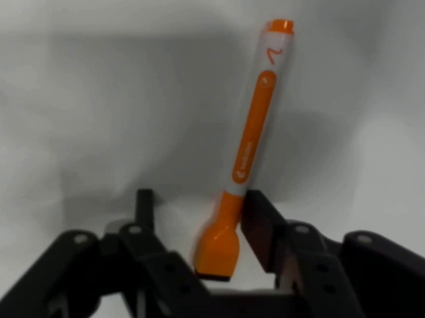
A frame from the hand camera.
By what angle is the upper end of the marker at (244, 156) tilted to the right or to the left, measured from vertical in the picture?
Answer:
To the right by 16 deg.
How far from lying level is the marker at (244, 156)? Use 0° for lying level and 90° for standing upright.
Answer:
5 deg.
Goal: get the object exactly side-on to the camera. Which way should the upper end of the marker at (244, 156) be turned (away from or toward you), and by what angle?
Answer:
Turn it away from me by 9 deg.
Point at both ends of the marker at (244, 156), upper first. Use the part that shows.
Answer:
(283, 19) and (209, 280)
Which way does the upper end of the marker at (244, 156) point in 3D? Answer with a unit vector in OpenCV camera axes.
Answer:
(0.24, -0.96, -0.17)
